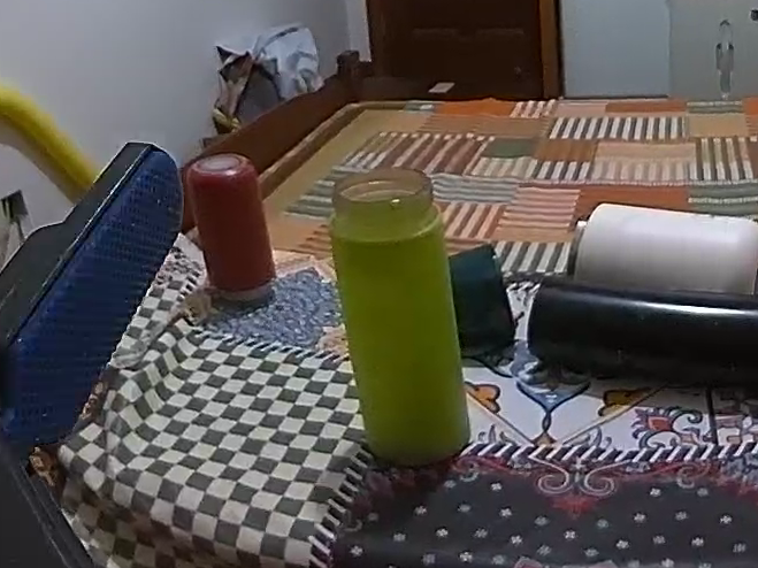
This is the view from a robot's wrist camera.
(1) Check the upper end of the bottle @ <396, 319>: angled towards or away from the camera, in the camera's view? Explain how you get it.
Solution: Ends: upper <378, 170>; lower <417, 465>
Axis, lower to upper (right, down, forward): [-0.10, -0.89, -0.44]
Result: towards
